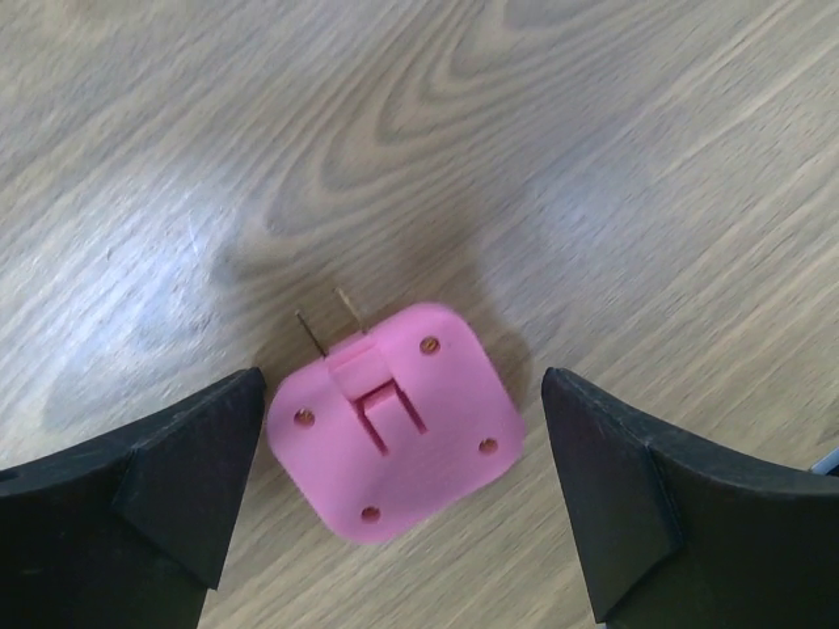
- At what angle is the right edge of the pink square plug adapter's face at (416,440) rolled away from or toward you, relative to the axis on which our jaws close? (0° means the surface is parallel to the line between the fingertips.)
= away by 7°
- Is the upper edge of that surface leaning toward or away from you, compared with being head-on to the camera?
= toward
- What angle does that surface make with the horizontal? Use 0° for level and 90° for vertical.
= 2°
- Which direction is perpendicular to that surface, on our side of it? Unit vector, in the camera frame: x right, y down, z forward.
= x=0.12, y=0.18, z=-0.98
